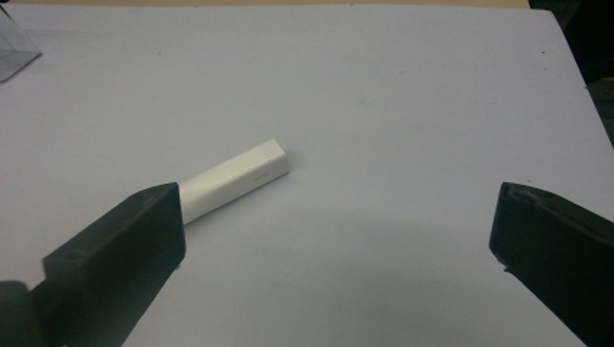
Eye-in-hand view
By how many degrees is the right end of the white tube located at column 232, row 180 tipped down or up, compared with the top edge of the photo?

Up by 27°.

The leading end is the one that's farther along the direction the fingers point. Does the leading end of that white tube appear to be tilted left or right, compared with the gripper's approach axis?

Right.

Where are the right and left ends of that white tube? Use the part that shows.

column 284, row 153 and column 175, row 209

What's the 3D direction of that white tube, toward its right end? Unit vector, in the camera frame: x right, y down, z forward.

[0.84, -0.46, 0.28]

